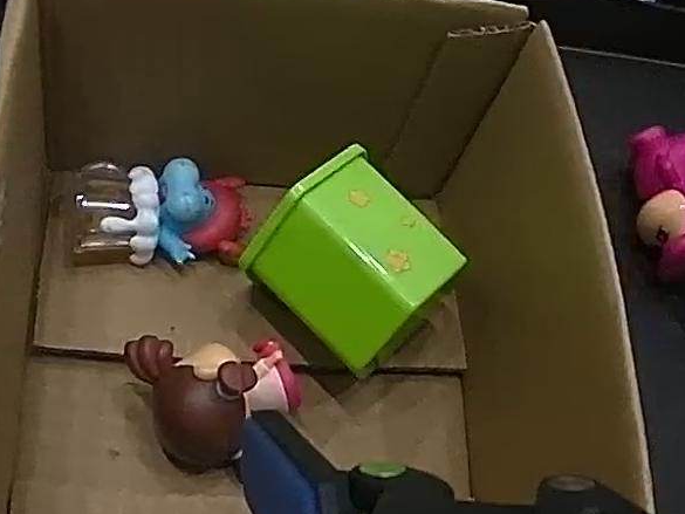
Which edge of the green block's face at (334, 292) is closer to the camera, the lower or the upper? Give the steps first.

Normal (right, down, forward): x=-0.41, y=0.19, z=-0.89
Result: the upper edge

